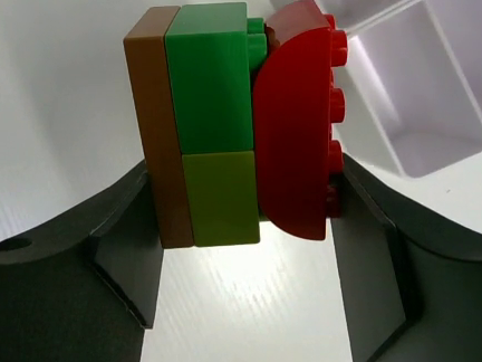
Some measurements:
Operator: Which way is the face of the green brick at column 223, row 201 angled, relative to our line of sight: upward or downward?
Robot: down
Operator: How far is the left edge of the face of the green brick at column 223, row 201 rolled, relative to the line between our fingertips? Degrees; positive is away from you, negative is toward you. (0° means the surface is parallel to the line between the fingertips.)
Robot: -1
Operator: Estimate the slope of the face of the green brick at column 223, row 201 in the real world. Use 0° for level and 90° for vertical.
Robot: 28°
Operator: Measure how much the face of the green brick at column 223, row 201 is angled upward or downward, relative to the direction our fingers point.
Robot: up by 23°
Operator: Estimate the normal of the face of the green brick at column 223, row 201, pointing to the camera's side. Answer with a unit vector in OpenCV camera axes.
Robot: (0.00, 0.59, -0.81)
